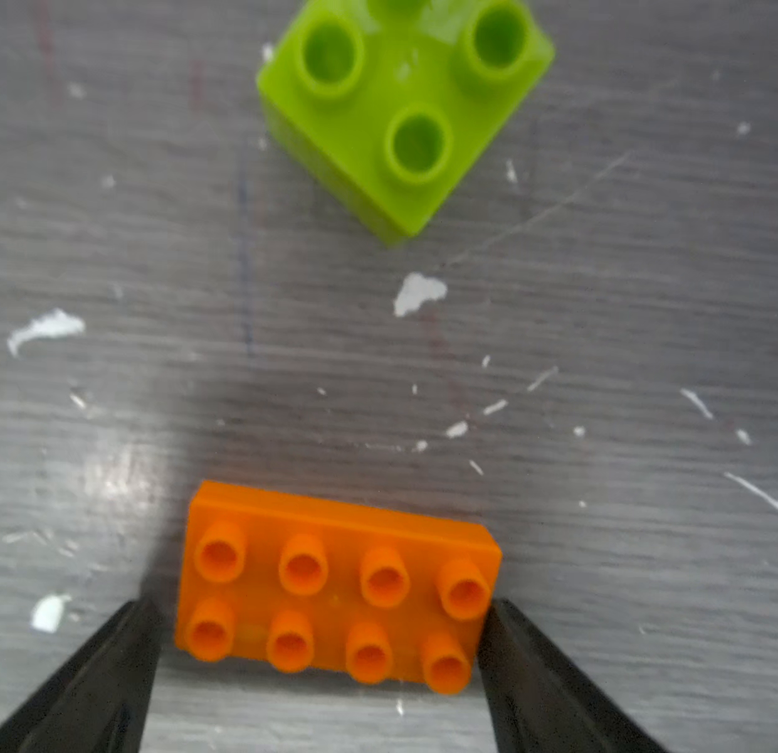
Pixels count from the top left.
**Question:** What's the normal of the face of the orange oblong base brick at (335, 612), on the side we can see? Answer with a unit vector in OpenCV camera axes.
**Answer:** (0.17, 0.16, -0.97)

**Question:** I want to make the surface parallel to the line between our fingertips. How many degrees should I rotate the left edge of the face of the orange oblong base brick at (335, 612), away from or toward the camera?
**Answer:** Turn it away from the camera by 2°.

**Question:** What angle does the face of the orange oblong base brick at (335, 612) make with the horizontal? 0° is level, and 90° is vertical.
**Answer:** 2°.

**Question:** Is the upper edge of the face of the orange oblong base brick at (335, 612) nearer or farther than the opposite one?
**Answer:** Nearer.

